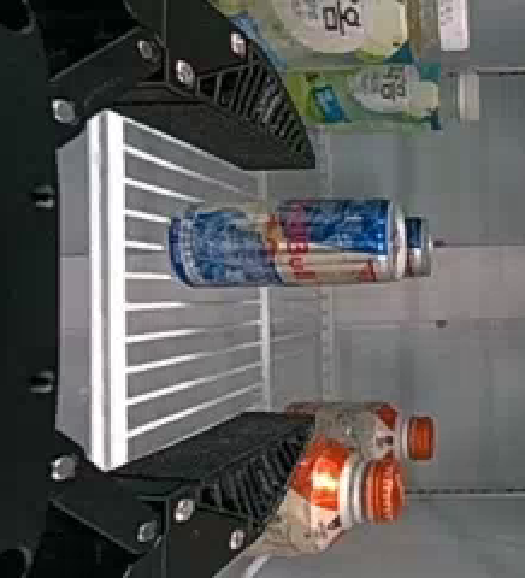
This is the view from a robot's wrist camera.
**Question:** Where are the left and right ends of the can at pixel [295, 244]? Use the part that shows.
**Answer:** [170, 247] and [404, 242]

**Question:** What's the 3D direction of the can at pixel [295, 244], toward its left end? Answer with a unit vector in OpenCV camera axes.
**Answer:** x=-0.91, y=0.02, z=0.41

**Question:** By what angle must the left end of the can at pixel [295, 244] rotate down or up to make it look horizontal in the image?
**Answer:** Turn it 1 deg up

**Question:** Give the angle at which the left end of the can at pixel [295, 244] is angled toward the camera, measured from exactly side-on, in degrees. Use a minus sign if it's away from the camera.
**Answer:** -22

